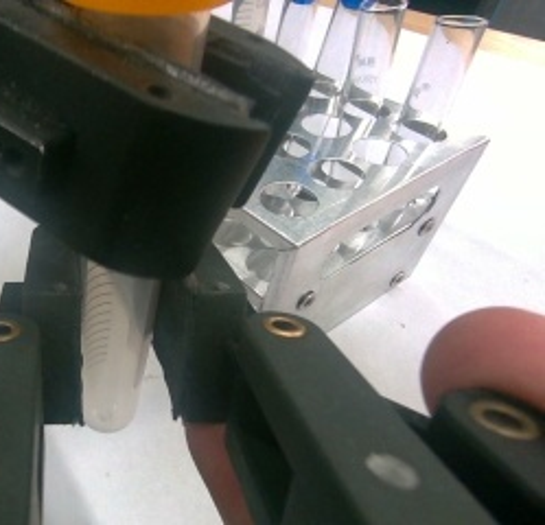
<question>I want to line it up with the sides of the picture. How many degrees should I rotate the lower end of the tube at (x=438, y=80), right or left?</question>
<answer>turn it 22 deg right</answer>
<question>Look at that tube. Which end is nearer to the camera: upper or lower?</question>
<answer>the upper end</answer>
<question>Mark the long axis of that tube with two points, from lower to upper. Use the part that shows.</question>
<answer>(x=414, y=138) and (x=465, y=15)</answer>
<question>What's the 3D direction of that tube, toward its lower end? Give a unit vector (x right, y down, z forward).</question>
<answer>[-0.14, 0.71, 0.69]</answer>
